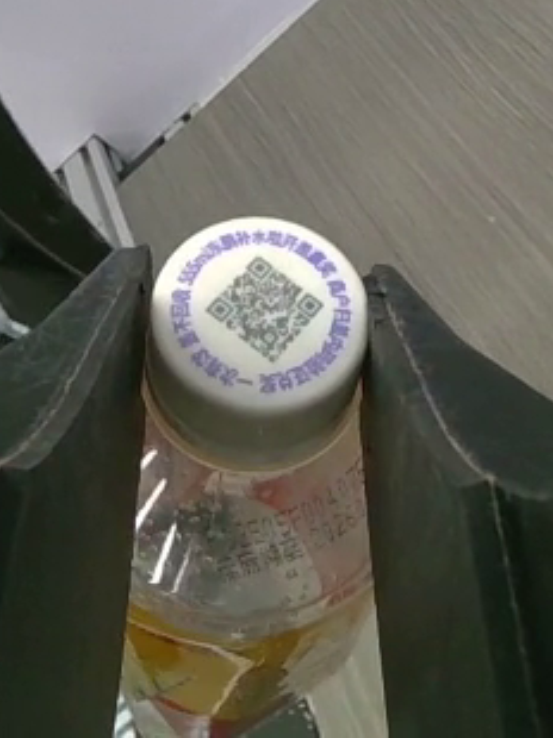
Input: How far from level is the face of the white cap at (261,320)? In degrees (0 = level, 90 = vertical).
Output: 39 deg.
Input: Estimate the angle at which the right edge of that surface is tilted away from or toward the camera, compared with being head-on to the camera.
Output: Away by 2 deg.
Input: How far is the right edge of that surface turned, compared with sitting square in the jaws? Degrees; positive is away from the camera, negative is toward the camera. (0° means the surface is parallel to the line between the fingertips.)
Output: 2
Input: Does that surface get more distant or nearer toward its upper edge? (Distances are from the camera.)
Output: More distant.
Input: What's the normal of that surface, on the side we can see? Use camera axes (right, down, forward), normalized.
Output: [0.05, -0.42, -0.90]
